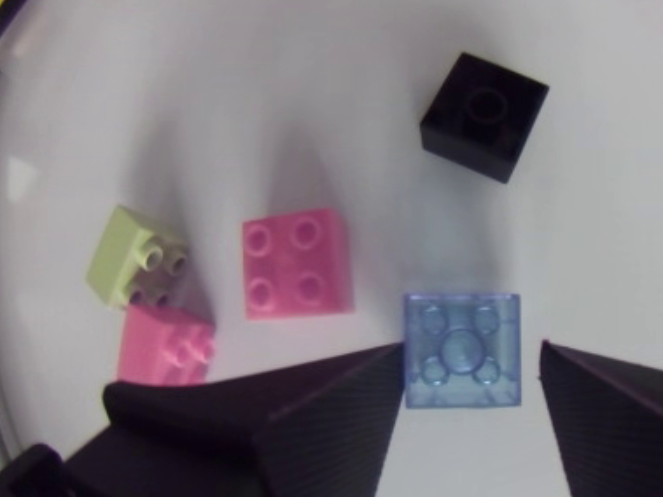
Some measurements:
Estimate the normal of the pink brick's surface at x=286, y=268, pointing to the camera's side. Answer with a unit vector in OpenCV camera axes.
(-0.24, -0.18, -0.95)
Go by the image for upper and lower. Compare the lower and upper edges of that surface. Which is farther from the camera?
upper
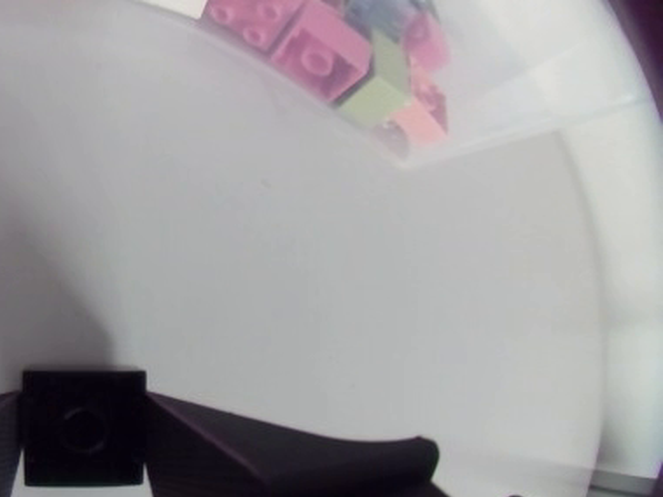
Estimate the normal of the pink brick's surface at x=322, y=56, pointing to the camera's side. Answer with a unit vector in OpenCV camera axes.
(-0.31, 0.84, -0.44)
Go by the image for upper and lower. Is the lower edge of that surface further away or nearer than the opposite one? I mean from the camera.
further away
